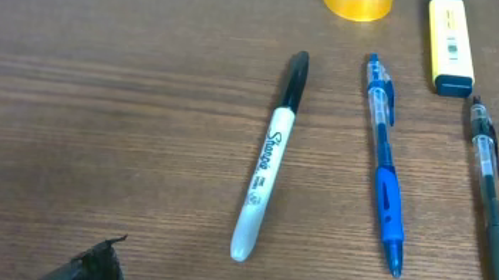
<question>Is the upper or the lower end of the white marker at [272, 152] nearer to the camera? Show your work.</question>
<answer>Ends: upper [306, 52]; lower [235, 260]
Axis, lower to upper (right, down, forward): (0.29, -0.79, 0.54)
Result: Lower.</answer>
